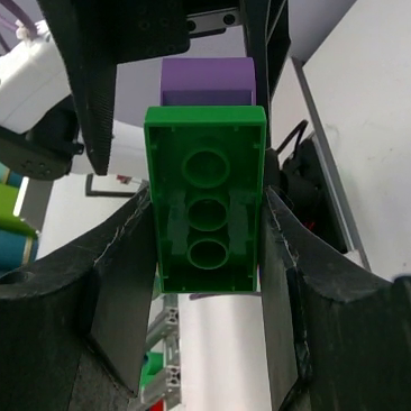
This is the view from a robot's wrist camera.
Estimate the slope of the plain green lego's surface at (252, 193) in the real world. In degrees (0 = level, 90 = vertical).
78°
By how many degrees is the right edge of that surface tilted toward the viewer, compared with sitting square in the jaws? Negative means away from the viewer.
-2
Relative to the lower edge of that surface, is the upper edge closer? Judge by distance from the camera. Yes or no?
yes
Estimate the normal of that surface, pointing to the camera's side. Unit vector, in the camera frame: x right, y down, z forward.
(-0.02, 0.61, -0.79)
